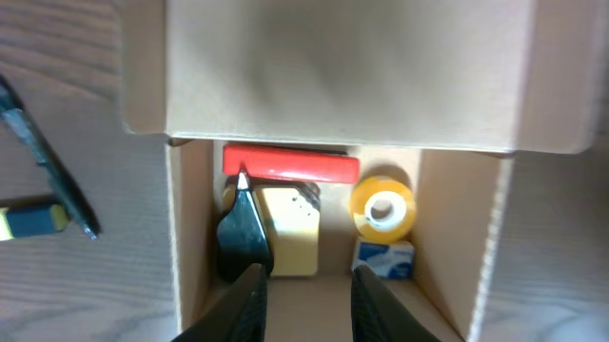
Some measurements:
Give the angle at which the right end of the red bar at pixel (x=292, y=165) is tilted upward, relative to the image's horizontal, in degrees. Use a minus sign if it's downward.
-7
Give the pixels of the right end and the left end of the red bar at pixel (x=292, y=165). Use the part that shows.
(x=359, y=173) and (x=223, y=157)
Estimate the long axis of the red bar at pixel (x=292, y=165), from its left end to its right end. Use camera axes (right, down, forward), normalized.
(0.99, 0.12, 0.01)
